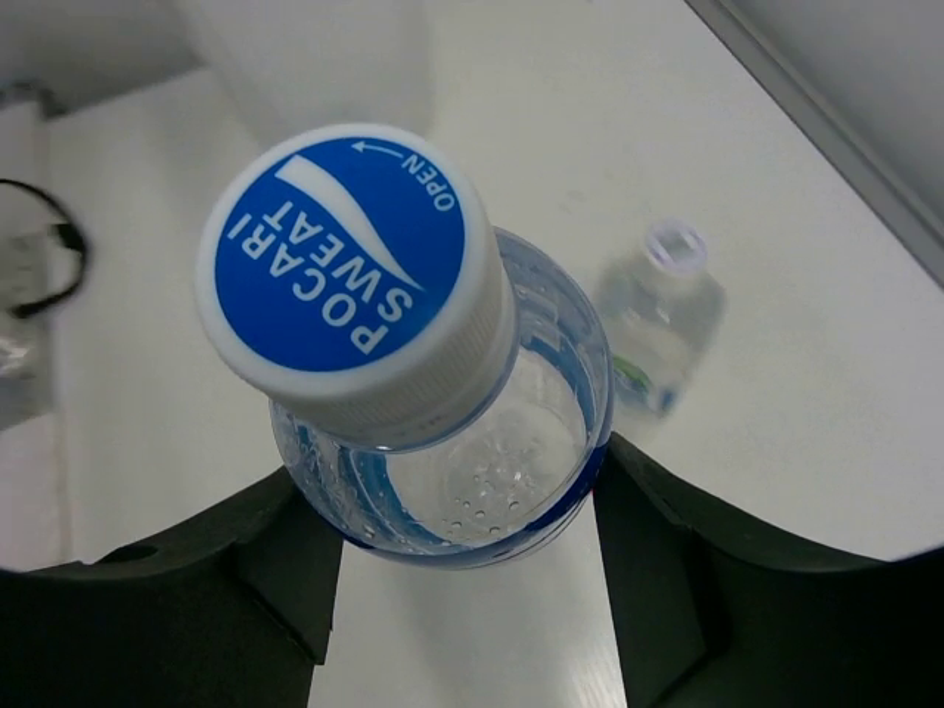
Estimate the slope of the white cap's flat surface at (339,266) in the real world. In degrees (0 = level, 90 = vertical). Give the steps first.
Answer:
Normal (right, down, forward): [-0.13, -0.32, -0.94]
Up: [-0.10, -0.43, -0.90]
Result: 7 degrees
